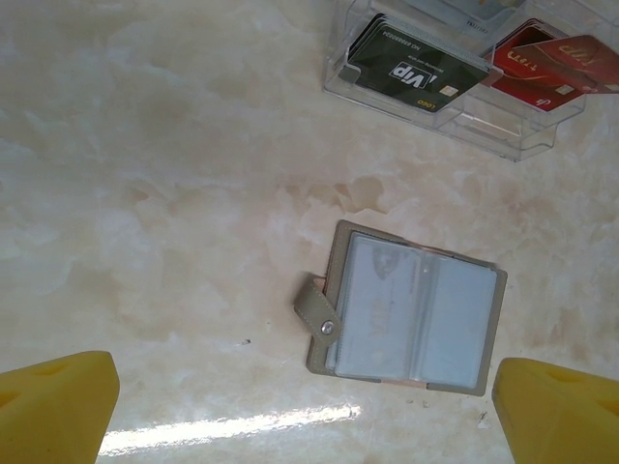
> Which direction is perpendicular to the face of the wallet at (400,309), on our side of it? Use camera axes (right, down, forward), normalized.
x=0.39, y=-0.04, z=-0.92
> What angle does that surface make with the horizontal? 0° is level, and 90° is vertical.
0°
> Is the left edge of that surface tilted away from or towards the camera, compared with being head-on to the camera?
Towards
